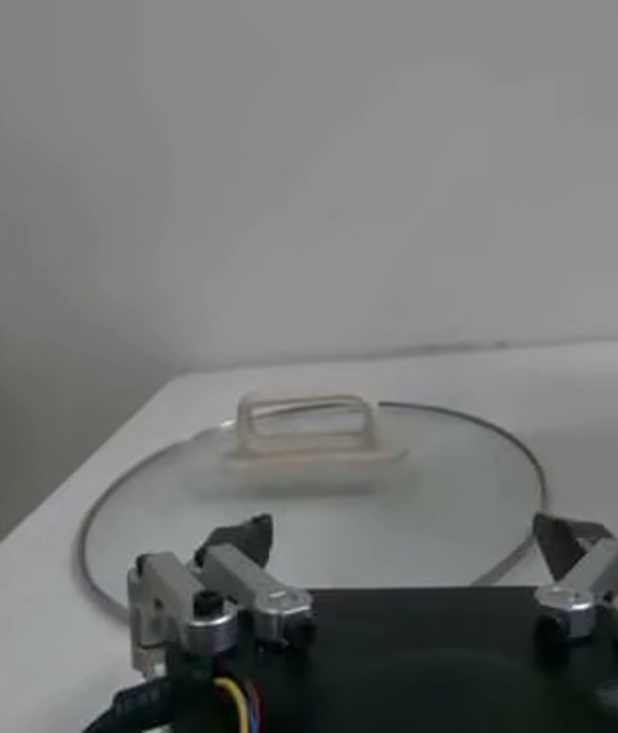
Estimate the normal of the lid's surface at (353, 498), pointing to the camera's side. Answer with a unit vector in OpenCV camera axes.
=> [-0.13, -0.95, -0.28]
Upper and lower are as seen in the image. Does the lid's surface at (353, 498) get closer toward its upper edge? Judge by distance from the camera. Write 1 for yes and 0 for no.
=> 0
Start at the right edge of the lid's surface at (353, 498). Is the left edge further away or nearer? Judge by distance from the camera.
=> further away
